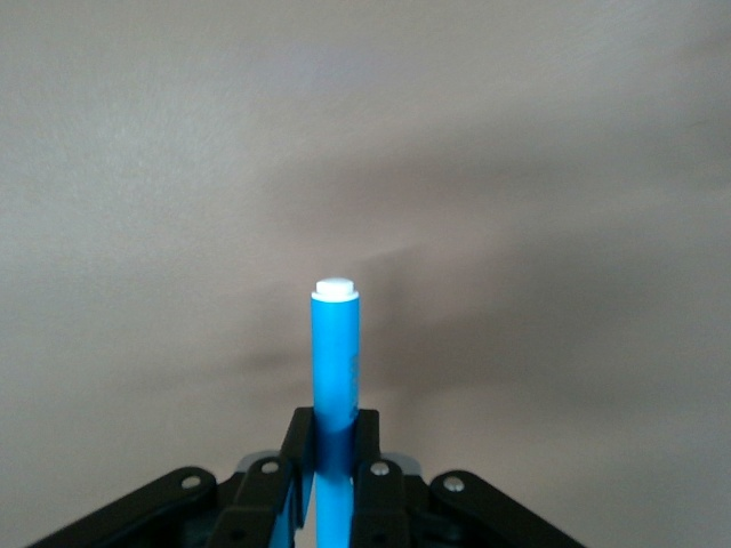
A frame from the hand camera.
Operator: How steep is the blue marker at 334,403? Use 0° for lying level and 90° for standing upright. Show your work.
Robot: Ends: upper 334,277; lower 333,547
Axis, lower to upper (right, down, forward): (0.01, -0.99, -0.10)
Up: (0.01, 0.25, -0.97)
Result: 9°
